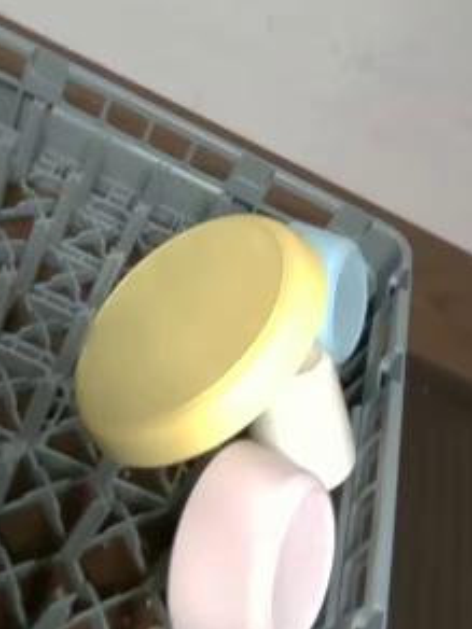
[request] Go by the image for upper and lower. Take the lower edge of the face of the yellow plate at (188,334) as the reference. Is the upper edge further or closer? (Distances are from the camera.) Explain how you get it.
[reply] Normal (right, down, forward): (-0.53, -0.59, -0.60)
Result: Further
